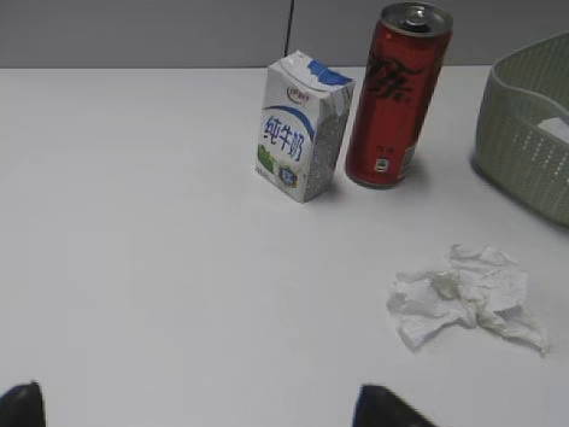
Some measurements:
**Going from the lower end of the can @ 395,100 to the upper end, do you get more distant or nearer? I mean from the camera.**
nearer

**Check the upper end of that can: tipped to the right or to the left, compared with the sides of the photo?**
right

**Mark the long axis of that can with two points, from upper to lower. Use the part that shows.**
423,3 and 368,187

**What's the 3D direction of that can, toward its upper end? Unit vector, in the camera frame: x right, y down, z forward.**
[0.12, -0.75, -0.65]

